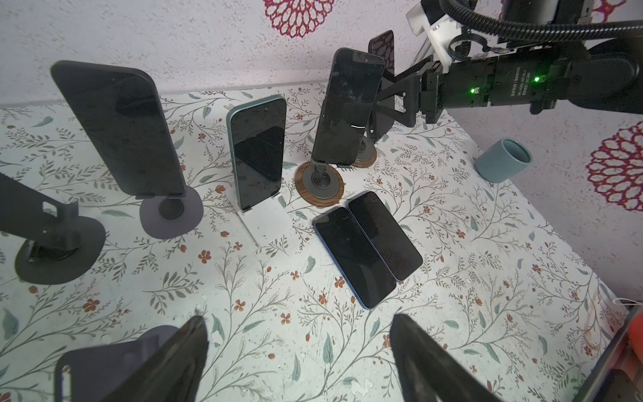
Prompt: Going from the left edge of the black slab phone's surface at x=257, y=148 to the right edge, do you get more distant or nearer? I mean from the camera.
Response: more distant

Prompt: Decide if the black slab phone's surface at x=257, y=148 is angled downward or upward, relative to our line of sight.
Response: down

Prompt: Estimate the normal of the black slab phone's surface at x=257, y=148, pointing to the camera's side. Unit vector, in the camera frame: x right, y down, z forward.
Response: [0.67, 0.64, -0.37]

